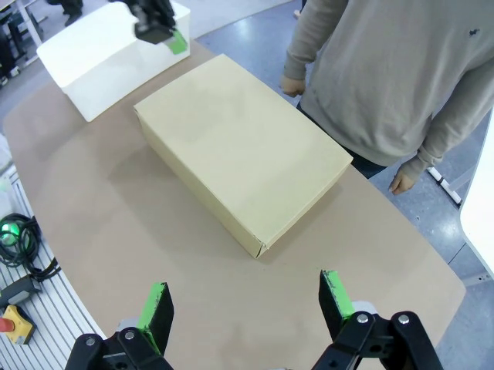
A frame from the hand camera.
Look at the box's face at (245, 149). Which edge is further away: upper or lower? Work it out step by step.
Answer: Normal (right, down, forward): x=0.05, y=-0.41, z=-0.91
Result: Upper
